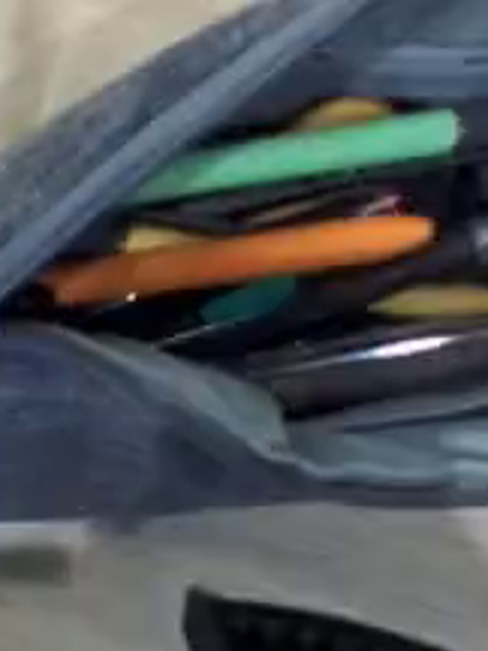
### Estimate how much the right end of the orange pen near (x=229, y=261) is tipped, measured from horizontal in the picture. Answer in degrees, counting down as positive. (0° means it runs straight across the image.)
-8

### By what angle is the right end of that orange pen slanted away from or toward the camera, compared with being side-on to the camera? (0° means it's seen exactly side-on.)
3° toward

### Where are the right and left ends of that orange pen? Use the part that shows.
(x=435, y=232) and (x=41, y=288)

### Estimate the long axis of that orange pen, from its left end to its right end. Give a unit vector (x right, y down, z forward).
(0.99, -0.10, -0.05)

